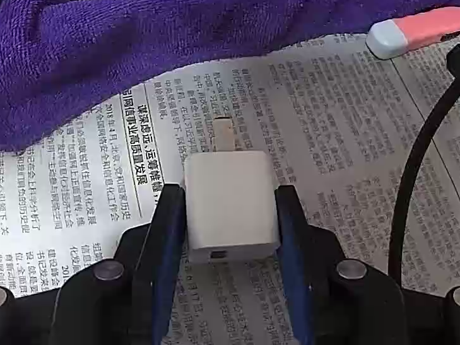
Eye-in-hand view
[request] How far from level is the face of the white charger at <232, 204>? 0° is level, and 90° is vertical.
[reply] 3 degrees
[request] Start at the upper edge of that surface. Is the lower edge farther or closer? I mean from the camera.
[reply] closer
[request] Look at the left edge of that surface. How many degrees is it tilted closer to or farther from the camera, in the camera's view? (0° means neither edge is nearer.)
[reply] closer by 5 degrees
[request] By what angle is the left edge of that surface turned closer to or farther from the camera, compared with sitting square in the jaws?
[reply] closer by 3 degrees
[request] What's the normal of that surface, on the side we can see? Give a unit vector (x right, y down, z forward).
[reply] x=0.08, y=-0.35, z=-0.94
